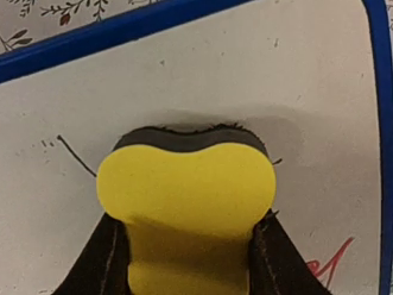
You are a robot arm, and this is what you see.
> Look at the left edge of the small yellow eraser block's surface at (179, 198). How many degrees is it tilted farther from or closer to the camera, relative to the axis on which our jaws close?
5° farther from the camera.
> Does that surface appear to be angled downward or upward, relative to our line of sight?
Downward.
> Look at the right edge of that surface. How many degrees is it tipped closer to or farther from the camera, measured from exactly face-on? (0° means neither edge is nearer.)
6° closer to the camera.
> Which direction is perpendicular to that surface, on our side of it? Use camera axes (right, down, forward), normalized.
x=-0.06, y=0.25, z=-0.97
